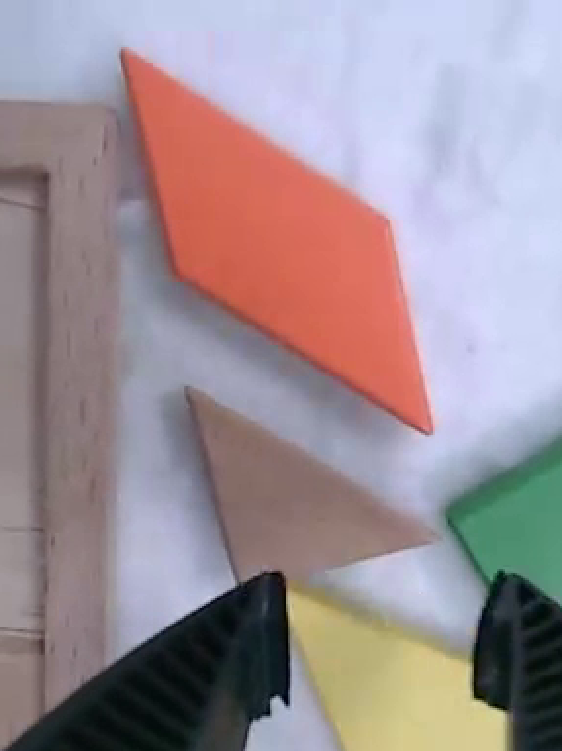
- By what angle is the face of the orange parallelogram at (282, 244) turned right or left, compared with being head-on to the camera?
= Left by 1 deg
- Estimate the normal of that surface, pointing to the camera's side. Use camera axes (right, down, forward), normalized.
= [-0.01, -0.03, -1.00]
